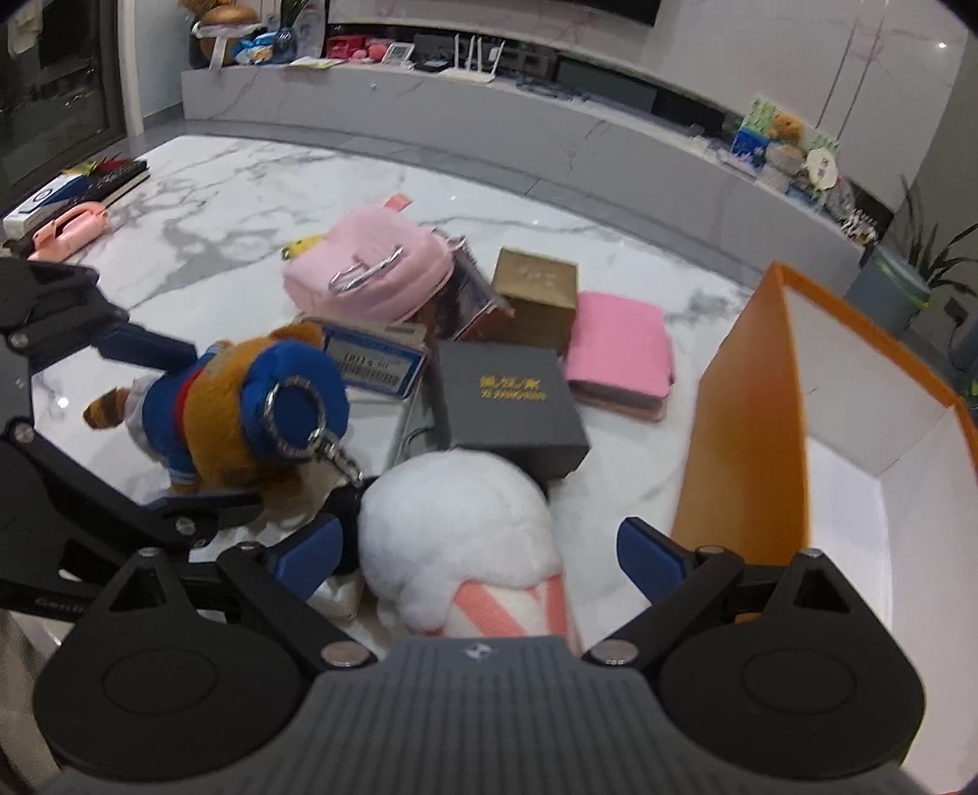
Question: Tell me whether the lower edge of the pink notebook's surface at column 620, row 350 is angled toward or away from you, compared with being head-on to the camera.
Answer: toward

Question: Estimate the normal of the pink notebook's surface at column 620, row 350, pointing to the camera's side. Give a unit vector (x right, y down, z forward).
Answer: [0.07, -0.65, -0.76]

